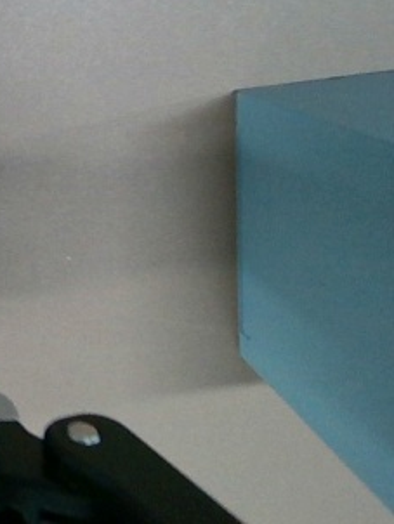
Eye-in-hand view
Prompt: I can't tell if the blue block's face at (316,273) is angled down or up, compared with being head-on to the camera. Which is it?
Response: down

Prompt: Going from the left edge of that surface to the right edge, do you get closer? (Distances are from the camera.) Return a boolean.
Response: true

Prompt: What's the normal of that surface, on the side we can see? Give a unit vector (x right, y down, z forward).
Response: x=-0.91, y=0.15, z=-0.39

